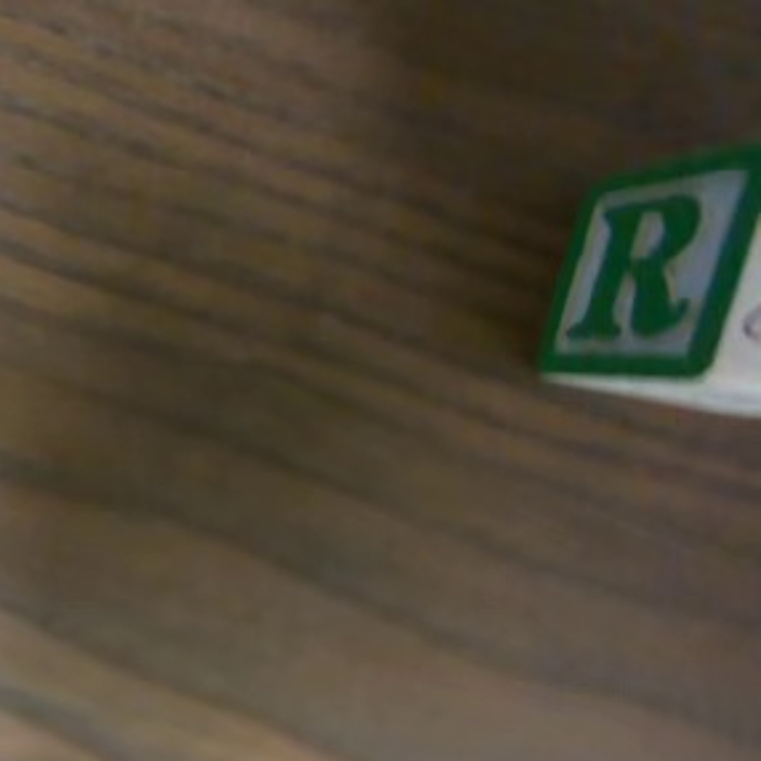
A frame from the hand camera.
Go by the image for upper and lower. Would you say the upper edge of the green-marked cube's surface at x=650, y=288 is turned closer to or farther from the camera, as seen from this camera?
Farther.

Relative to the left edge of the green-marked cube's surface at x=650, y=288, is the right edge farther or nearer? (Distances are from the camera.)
Nearer.

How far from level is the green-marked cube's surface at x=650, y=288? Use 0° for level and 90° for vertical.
90°.

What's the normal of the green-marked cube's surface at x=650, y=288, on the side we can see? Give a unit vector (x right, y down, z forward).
(-0.86, -0.19, -0.47)

